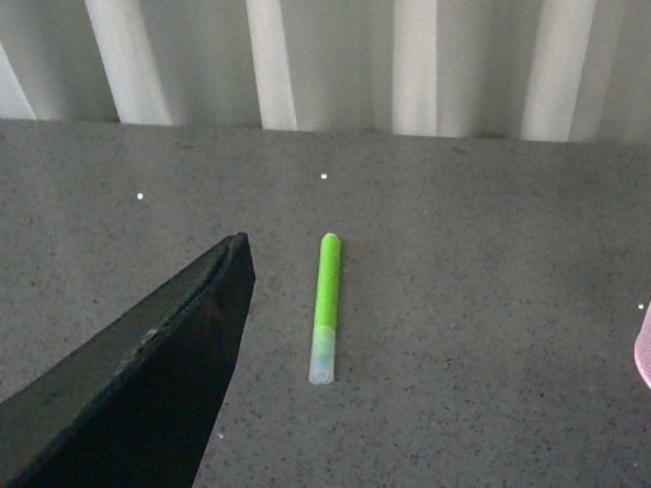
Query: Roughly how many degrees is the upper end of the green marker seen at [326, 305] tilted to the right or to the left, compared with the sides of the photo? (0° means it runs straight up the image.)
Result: right by 4 degrees
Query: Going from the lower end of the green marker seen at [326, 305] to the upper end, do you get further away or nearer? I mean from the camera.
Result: further away
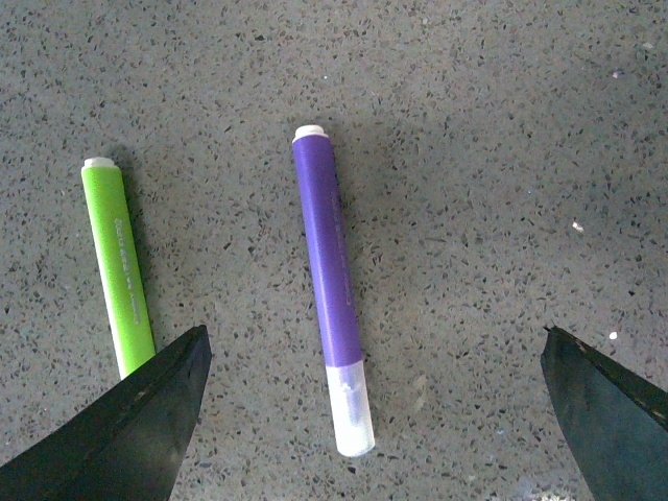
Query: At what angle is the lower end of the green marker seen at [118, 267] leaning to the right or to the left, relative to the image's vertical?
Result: right by 11 degrees
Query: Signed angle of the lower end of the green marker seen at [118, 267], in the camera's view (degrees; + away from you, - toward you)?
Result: -7
